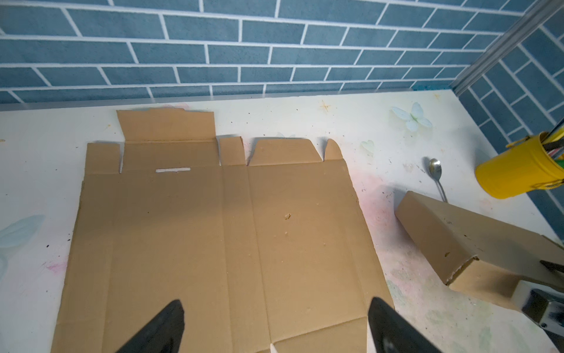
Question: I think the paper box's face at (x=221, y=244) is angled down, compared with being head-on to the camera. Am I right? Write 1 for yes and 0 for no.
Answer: 0

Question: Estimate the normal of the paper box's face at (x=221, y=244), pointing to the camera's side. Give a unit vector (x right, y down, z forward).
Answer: x=0.21, y=-0.47, z=-0.86

